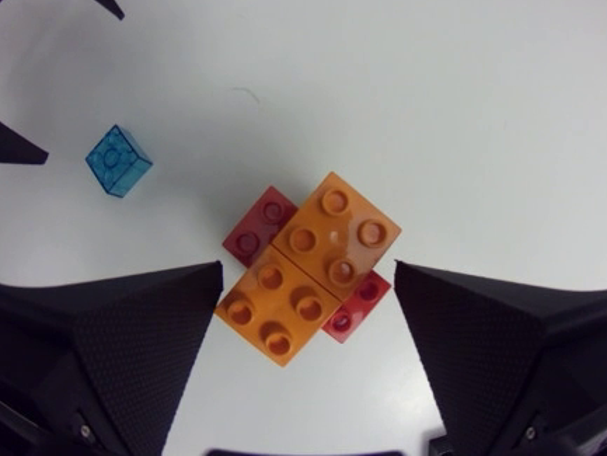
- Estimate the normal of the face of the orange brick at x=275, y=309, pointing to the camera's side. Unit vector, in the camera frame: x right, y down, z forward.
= [-0.07, -0.05, -1.00]
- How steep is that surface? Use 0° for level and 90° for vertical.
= 4°
